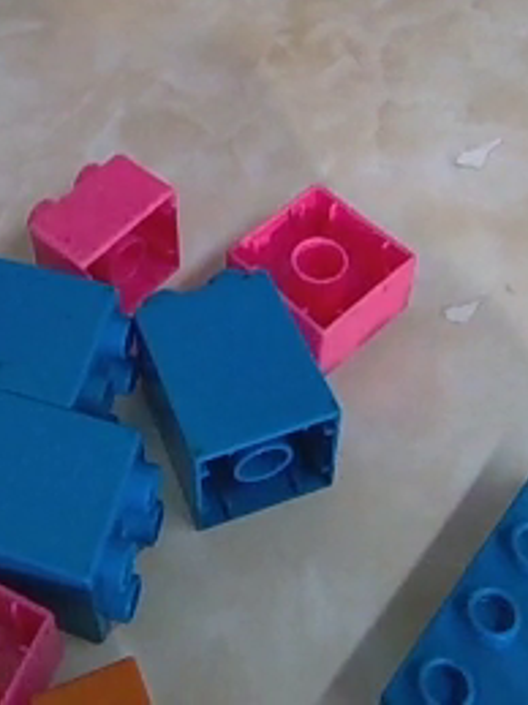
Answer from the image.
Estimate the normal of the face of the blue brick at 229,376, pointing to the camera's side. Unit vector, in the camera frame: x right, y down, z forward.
[0.04, -0.53, -0.84]
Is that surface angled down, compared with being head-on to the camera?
No
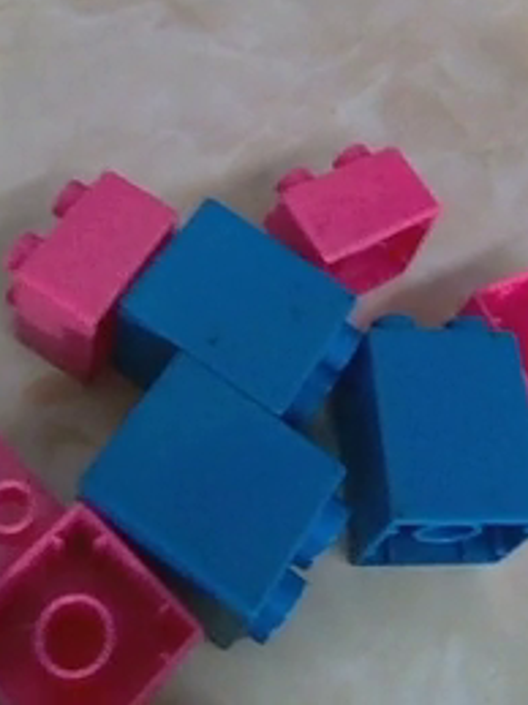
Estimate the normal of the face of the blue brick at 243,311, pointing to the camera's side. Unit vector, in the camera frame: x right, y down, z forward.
[0.17, -0.40, -0.90]
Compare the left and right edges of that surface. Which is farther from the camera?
Right
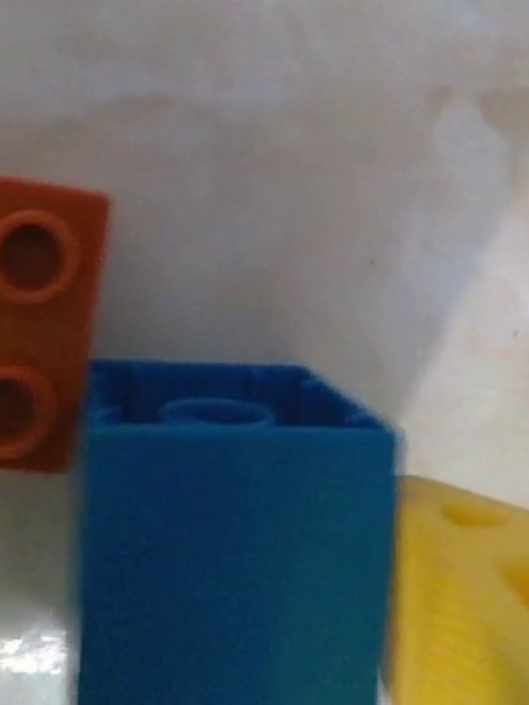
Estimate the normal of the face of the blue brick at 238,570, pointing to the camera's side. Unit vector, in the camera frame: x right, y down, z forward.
[0.27, 0.15, -0.95]
